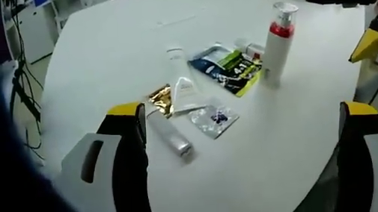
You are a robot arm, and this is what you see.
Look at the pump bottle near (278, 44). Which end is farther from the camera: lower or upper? The lower end
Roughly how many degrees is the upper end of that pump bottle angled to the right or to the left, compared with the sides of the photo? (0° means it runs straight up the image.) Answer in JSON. {"direction": "right", "degrees": 12}
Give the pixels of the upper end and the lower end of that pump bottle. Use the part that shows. (286, 2) and (269, 86)
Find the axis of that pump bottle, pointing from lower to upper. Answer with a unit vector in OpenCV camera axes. (-0.13, -0.62, -0.77)
